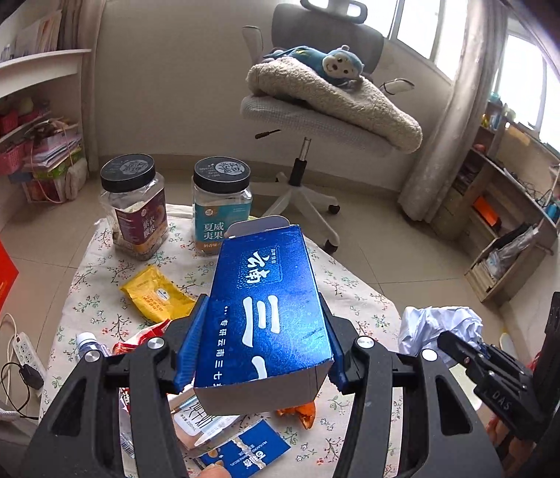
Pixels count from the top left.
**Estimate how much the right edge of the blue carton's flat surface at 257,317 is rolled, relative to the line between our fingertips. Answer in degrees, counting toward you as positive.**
12

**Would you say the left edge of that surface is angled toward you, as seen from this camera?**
no

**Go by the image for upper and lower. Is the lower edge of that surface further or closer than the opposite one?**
closer

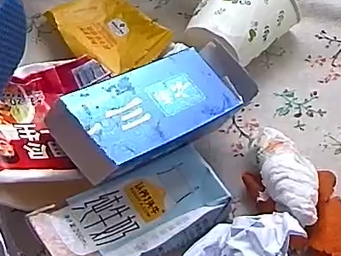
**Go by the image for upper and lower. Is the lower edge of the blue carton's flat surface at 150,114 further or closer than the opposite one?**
closer

